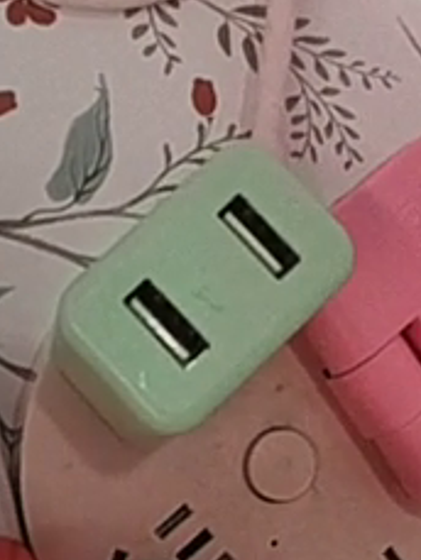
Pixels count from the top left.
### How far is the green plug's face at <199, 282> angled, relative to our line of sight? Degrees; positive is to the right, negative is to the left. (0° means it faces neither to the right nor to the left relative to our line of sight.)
9

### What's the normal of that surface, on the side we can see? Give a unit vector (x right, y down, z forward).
x=0.17, y=-0.22, z=-0.96

